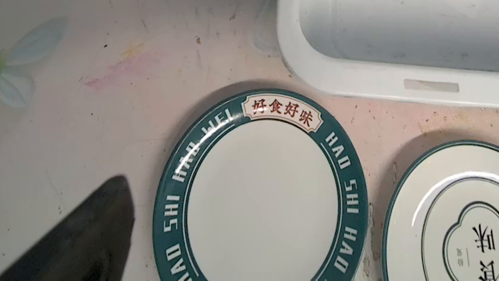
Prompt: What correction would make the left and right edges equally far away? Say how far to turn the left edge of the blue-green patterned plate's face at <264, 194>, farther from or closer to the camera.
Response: Turn it 2 degrees closer to the camera

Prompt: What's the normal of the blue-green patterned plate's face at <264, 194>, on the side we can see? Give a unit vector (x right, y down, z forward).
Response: (-0.07, -0.09, -0.99)

